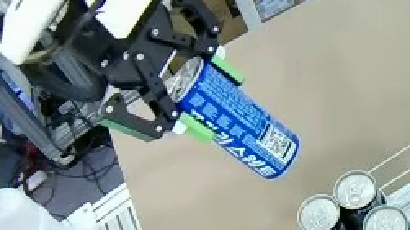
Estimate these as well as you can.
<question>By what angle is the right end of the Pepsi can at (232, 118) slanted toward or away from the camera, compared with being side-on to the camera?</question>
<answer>25° away</answer>
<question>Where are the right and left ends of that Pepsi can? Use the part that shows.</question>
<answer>(289, 166) and (176, 68)</answer>
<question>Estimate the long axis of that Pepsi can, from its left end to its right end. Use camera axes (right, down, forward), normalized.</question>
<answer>[0.72, 0.58, 0.38]</answer>
